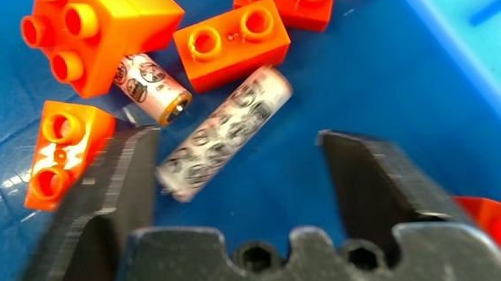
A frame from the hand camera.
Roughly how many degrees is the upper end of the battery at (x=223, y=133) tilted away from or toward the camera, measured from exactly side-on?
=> away from the camera by 4°
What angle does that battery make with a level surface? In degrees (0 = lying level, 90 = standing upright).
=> 1°
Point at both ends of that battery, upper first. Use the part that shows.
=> (x=279, y=73) and (x=168, y=194)
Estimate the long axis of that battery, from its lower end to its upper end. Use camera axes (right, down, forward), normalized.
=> [0.67, -0.74, 0.11]
